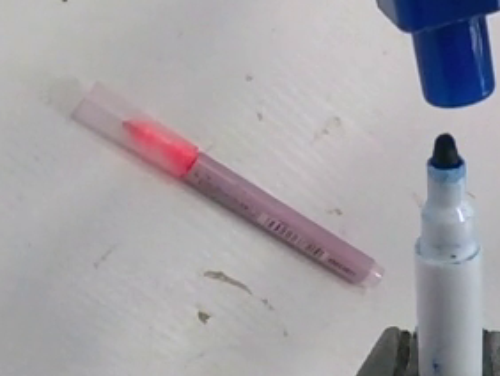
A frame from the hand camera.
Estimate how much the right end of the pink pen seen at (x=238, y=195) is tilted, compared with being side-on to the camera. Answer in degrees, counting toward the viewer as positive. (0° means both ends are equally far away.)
-9
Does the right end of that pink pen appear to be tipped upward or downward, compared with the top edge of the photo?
Down.
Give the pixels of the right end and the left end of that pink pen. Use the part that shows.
(x=378, y=281) and (x=82, y=98)
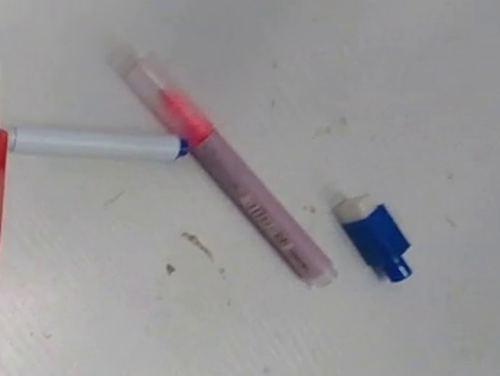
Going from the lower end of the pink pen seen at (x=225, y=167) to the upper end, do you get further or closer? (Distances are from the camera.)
Closer.
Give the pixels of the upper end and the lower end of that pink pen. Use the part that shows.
(x=125, y=53) and (x=327, y=283)
